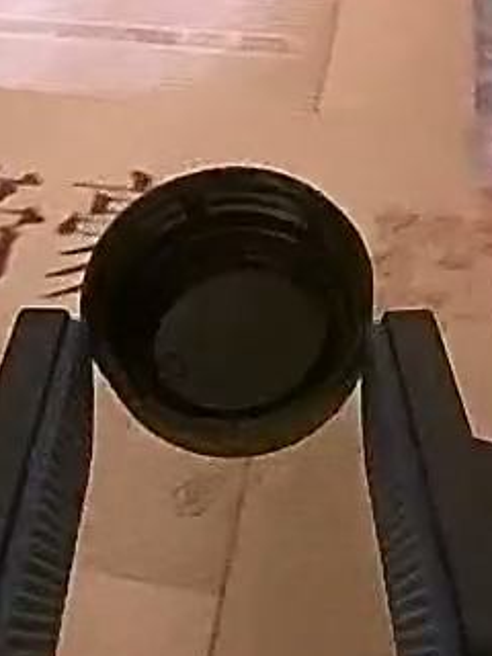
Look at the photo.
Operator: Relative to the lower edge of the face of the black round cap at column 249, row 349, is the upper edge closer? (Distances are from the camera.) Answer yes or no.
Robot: No.
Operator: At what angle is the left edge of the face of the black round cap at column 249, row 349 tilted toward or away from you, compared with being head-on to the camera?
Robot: Away from me by 7 degrees.
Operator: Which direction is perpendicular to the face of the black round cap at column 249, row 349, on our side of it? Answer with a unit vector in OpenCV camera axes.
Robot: x=-0.12, y=-0.25, z=-0.96
